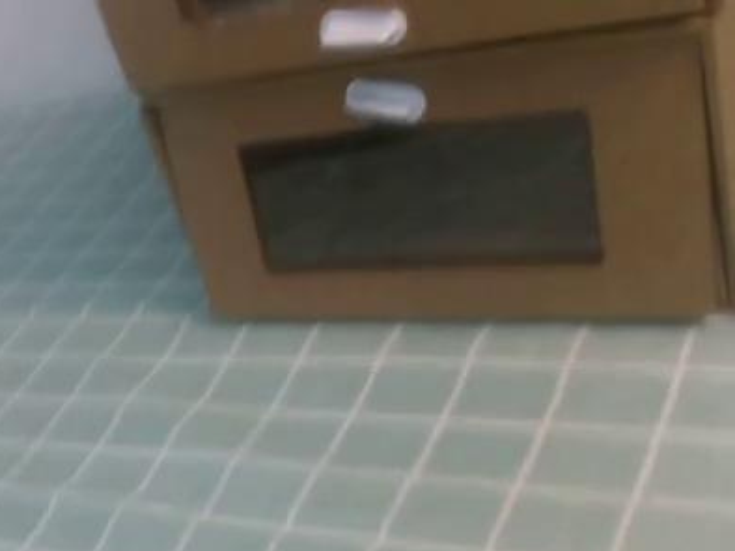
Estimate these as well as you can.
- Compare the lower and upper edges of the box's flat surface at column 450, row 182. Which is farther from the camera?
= lower
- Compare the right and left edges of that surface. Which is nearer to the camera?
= right
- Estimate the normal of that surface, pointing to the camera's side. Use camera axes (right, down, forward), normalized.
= x=-0.40, y=0.56, z=-0.73
